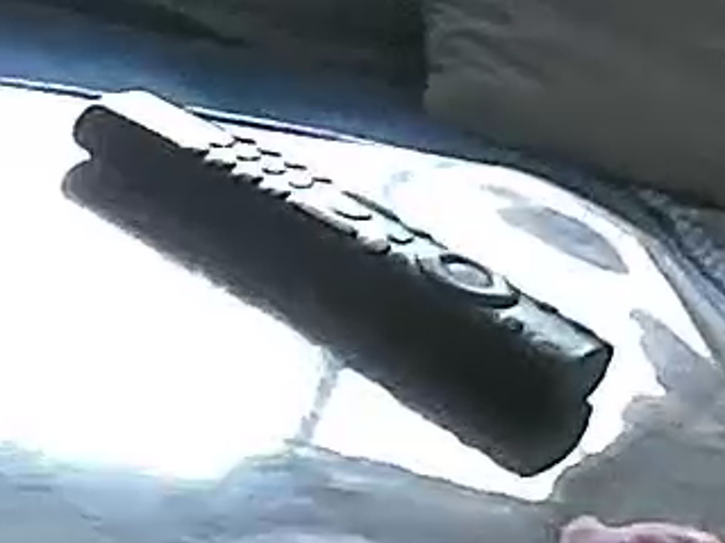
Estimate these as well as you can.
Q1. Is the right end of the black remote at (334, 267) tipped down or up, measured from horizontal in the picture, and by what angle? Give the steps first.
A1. Ends: right (582, 429); left (77, 118)
Result: Down by 32°

